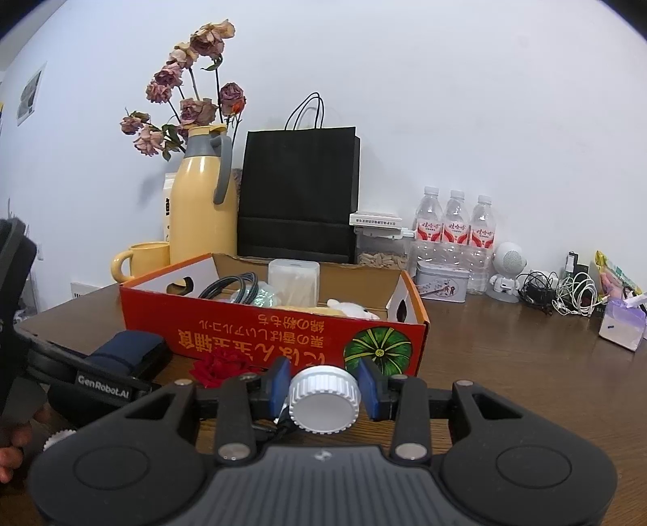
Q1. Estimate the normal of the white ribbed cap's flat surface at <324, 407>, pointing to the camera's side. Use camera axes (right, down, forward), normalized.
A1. (-0.03, 0.19, -0.98)

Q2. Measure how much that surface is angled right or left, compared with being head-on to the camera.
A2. Left by 2 degrees.

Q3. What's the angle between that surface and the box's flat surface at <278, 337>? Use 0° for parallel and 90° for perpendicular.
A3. 8 degrees.

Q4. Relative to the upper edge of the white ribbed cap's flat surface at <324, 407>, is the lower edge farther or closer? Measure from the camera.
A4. Farther.

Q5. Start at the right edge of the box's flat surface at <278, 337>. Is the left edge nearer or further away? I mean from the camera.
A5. Further away.

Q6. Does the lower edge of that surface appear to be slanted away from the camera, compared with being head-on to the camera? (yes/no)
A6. Yes.

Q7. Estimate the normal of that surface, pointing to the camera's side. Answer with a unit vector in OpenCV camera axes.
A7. (-0.16, 0.22, -0.96)

